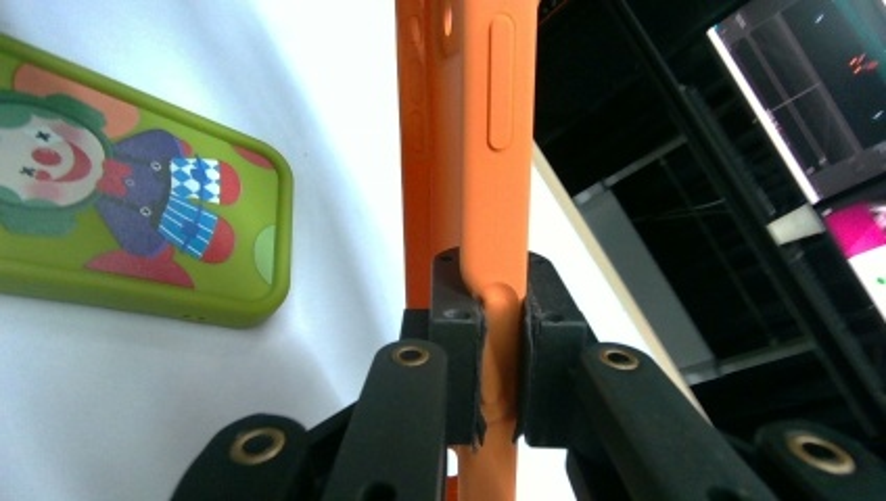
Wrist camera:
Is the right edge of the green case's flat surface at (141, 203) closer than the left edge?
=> no
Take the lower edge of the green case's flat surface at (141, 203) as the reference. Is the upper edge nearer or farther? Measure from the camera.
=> farther
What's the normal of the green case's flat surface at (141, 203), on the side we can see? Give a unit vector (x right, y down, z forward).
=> x=0.68, y=-0.44, z=-0.58
